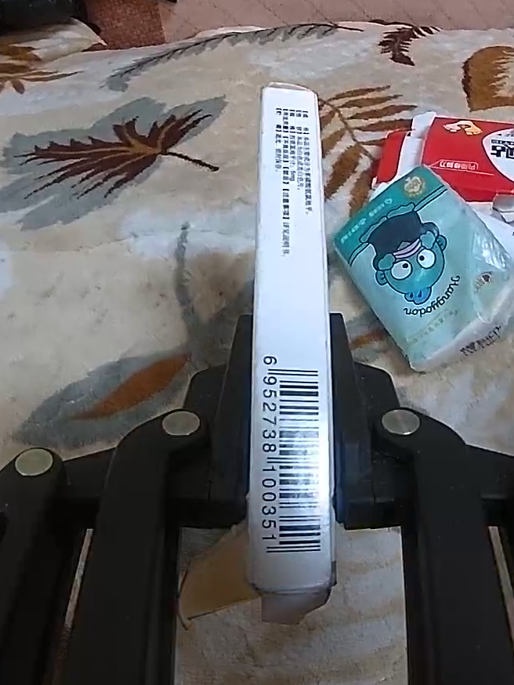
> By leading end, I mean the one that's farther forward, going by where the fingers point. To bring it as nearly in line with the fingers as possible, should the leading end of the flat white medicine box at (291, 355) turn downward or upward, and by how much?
Turn it downward by 43°.
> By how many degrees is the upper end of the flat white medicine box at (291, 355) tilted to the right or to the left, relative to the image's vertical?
0°.
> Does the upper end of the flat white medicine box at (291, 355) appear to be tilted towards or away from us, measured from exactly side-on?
Away from us.
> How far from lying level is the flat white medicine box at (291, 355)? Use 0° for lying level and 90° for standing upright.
18°.
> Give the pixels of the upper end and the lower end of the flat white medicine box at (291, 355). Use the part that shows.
(290, 84) and (292, 620)
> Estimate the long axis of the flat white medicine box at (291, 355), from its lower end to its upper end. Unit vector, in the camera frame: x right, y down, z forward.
[0.02, -0.97, 0.26]
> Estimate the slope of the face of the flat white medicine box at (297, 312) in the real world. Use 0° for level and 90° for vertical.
20°.
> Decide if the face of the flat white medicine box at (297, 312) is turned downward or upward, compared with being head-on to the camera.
Upward.
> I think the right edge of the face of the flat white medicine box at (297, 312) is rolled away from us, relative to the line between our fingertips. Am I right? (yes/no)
Yes.
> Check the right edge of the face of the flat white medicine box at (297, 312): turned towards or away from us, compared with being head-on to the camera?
Away from us.
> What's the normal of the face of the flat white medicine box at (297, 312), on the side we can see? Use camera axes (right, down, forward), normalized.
[0.09, -0.26, -0.96]
